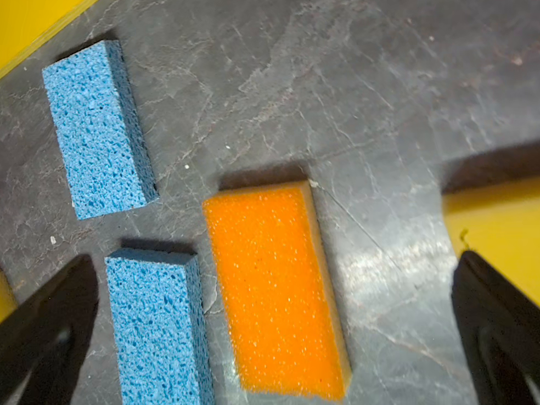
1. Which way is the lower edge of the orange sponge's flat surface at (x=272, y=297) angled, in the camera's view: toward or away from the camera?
Away
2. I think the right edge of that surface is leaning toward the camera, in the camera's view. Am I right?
Yes
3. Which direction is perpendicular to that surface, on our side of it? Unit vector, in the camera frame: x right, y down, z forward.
x=-0.41, y=0.34, z=-0.85
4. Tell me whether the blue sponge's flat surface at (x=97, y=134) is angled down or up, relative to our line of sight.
Down
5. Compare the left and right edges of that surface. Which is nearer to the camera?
Right
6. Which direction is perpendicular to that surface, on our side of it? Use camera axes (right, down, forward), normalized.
x=-0.41, y=0.35, z=-0.84
